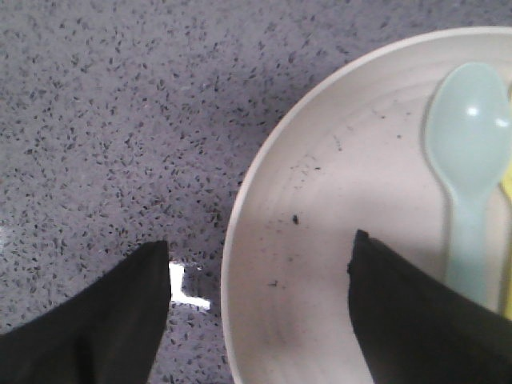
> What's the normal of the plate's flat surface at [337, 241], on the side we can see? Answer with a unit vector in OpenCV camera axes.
[-0.08, -0.08, -0.99]
